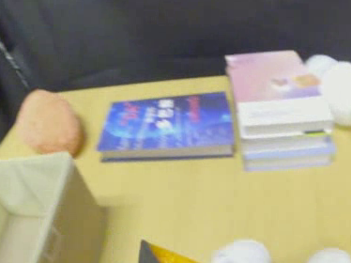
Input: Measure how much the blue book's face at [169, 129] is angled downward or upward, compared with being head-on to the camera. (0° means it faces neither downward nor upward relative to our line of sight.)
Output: 49° upward.
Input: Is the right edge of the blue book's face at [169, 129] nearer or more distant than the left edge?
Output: Nearer.
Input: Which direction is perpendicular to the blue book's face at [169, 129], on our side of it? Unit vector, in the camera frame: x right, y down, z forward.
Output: x=-0.16, y=-0.74, z=-0.66
